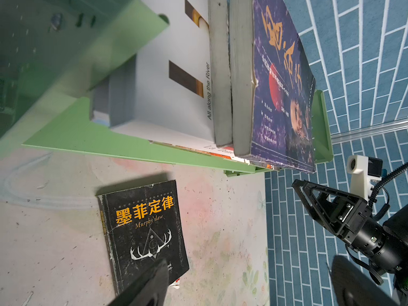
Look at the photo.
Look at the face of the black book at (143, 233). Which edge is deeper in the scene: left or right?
the right edge
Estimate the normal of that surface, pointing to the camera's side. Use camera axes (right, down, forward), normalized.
x=0.69, y=-0.16, z=-0.70
